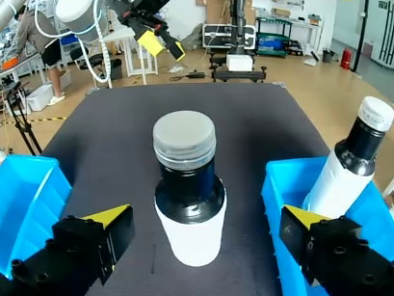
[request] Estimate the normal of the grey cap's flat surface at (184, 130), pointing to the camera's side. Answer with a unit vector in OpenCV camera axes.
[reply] (-0.05, -0.70, -0.71)
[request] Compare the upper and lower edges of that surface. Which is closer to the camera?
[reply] Lower
